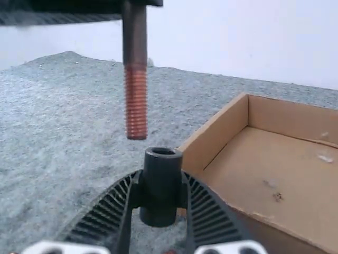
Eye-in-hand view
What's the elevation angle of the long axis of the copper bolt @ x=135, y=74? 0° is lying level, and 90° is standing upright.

65 deg

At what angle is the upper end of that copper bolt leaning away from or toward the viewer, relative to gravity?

24 deg away

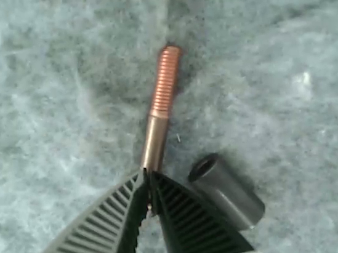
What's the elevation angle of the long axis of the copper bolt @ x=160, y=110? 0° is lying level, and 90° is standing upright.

4 deg

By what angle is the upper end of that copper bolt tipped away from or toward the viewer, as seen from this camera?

5 deg toward

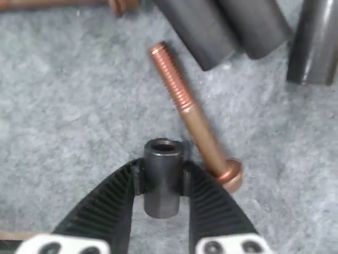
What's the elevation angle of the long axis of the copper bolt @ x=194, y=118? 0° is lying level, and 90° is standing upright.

2 deg

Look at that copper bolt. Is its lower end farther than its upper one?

Yes

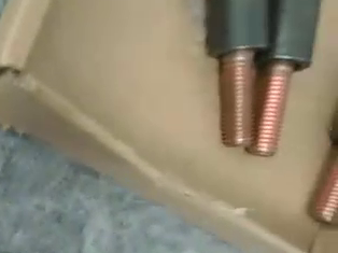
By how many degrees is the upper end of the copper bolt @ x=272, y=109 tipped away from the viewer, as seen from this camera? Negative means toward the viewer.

10

